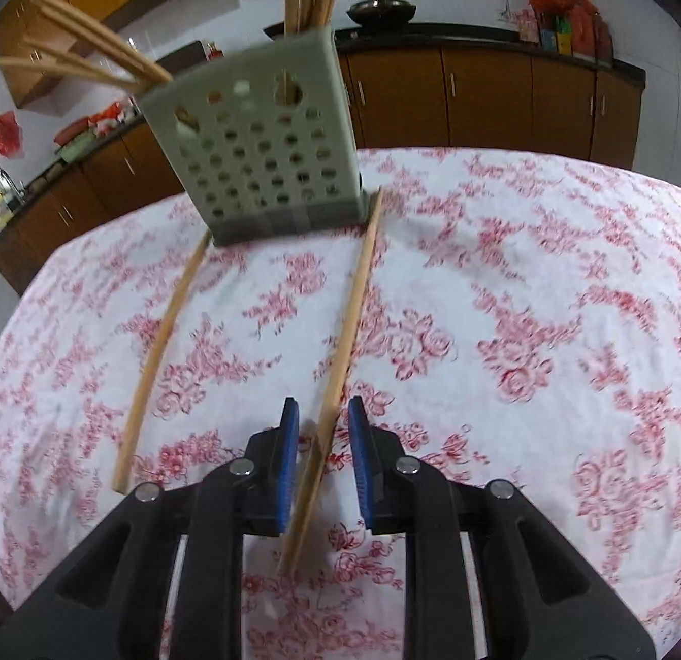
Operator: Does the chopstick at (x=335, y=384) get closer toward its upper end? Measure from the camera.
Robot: No
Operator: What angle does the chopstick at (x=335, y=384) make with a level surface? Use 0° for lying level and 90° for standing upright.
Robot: 1°
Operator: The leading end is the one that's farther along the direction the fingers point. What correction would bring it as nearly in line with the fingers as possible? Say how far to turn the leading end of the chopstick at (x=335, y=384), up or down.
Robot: Turn it down by 41°
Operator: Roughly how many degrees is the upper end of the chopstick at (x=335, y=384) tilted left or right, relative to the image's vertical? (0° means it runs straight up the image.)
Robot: Right by 14°
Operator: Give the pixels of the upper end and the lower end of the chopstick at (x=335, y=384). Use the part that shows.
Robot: (x=380, y=188) and (x=284, y=577)
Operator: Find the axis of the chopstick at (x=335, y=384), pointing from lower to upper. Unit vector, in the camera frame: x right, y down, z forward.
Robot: x=0.21, y=-0.80, z=0.56
